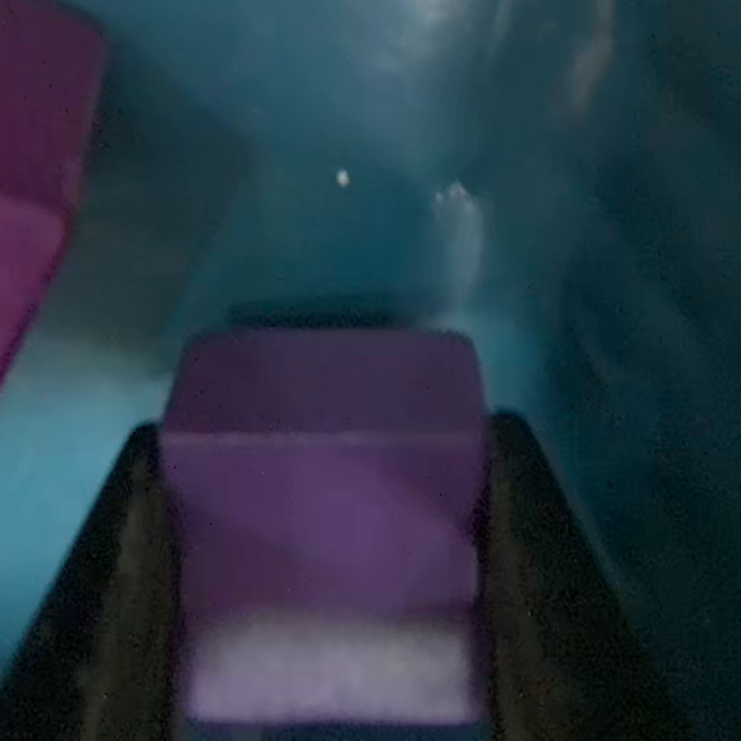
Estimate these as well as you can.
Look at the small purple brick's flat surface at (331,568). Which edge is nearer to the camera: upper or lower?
Upper
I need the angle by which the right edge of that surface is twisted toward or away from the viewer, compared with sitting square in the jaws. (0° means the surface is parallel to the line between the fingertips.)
Away by 1 deg
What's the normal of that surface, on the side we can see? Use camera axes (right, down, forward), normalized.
[0.04, 0.57, -0.82]
